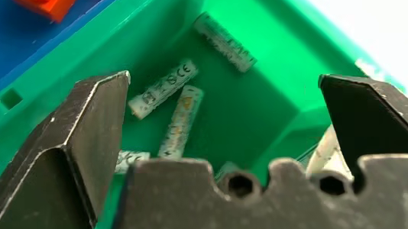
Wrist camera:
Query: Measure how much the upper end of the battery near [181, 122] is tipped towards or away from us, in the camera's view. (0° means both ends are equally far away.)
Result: Away from us by 7 deg
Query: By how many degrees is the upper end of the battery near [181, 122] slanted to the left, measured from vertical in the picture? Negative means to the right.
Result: -20
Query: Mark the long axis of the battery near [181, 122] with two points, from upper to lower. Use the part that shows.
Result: [194, 87] and [168, 160]
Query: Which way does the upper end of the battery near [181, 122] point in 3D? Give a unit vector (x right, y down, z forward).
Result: x=0.32, y=-0.93, z=0.17
